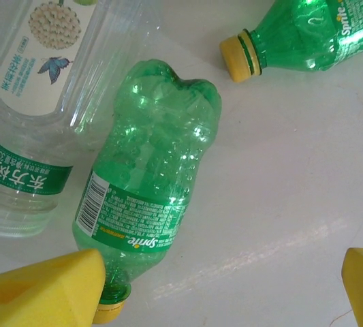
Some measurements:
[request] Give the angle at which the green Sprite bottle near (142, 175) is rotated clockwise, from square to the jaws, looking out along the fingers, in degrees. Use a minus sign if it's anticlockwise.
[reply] 19
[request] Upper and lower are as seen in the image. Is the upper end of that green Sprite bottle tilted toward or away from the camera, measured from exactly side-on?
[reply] toward the camera
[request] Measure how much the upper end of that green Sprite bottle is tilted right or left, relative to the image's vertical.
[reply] 16° right
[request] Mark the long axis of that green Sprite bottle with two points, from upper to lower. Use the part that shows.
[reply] (174, 65) and (108, 294)
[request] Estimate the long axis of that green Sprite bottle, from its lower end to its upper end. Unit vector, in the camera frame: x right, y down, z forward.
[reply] [0.28, -0.95, -0.10]
